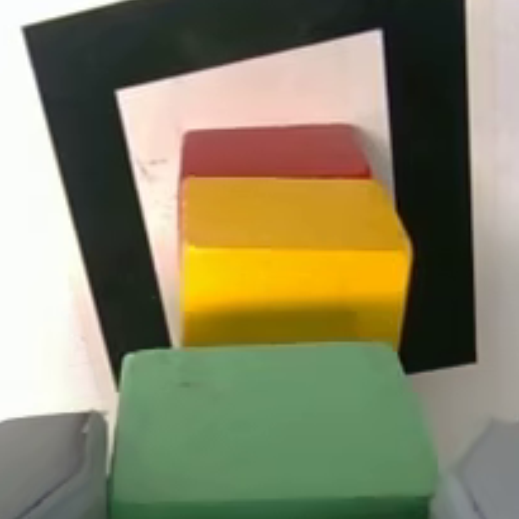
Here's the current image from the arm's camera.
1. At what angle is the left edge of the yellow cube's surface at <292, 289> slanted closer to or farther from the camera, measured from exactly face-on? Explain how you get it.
Normal (right, down, forward): [0.05, 0.33, -0.94]
Result: 5 degrees closer to the camera
